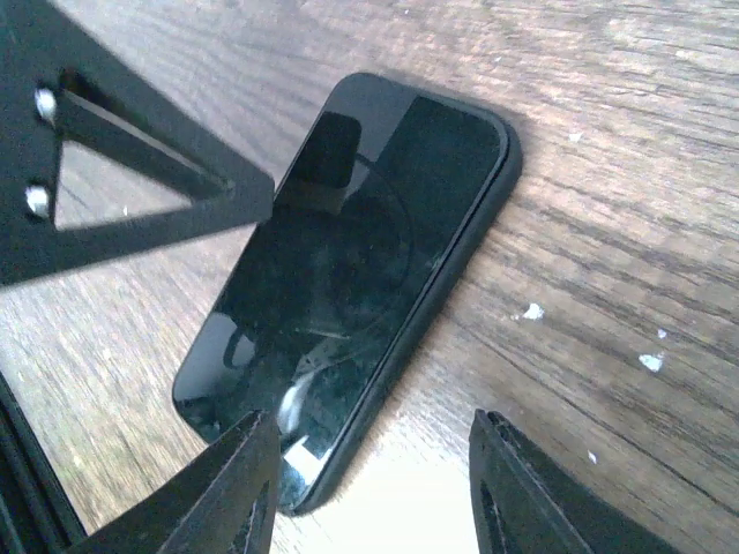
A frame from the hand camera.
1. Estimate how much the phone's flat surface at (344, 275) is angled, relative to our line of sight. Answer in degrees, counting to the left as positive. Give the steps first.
Normal (right, down, forward): [-0.45, -0.20, -0.87]
Result: 31
